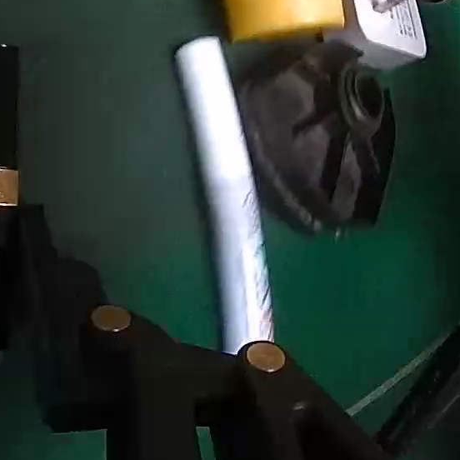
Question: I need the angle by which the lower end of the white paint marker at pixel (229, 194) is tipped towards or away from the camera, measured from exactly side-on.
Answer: 1° away

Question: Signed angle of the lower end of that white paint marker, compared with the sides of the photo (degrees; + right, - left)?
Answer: 10

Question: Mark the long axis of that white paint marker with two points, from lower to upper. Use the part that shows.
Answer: (250, 350) and (194, 39)

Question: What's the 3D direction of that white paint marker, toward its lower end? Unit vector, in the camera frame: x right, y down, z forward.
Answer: (0.19, 0.98, 0.09)

